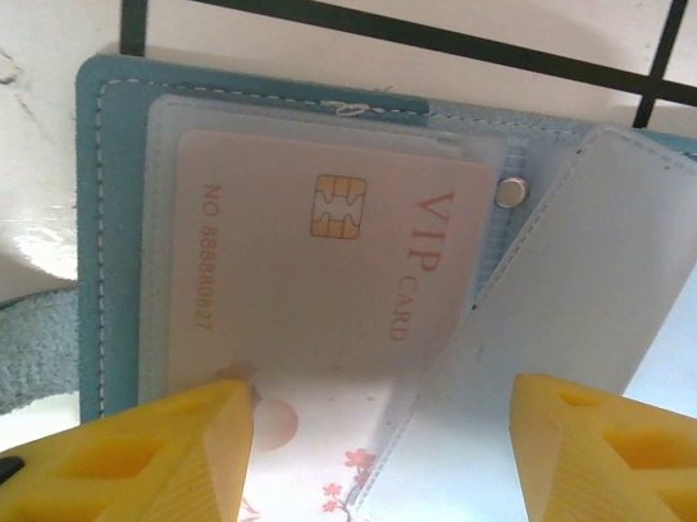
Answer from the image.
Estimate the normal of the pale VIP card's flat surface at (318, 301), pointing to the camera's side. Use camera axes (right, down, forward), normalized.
x=0.16, y=0.40, z=-0.90
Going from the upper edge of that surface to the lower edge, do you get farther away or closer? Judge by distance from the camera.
farther away
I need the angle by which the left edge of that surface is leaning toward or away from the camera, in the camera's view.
7 deg toward the camera
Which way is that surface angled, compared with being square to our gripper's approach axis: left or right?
right
